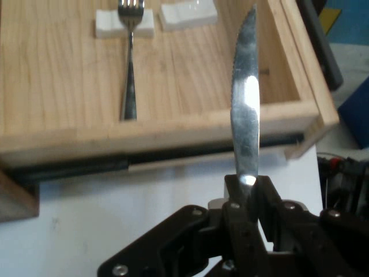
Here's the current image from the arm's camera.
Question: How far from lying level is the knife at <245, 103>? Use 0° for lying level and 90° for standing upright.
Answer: 22°

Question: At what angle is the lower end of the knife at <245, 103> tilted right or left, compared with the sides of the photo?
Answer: 0°

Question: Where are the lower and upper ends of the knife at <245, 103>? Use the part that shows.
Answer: <246, 195> and <245, 5>

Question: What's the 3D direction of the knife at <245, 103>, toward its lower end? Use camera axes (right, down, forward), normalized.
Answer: (0.00, 1.00, -0.02)

